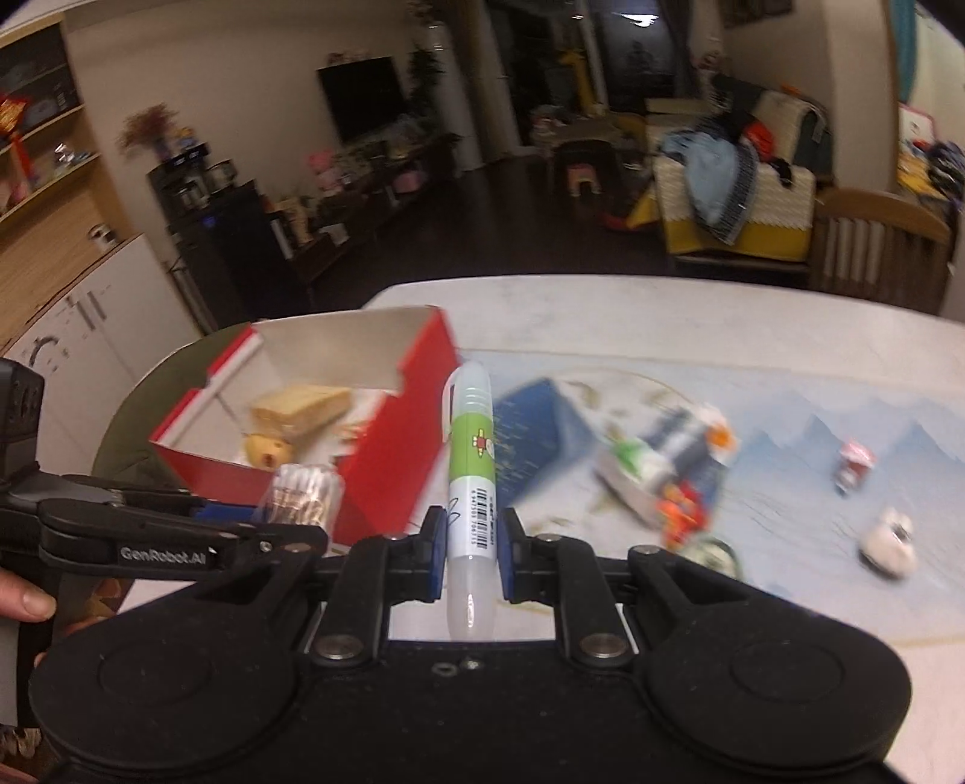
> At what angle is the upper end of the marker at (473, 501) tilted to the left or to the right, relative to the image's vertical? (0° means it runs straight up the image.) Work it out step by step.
Ends: upper (472, 362); lower (473, 640)
Result: 0°.
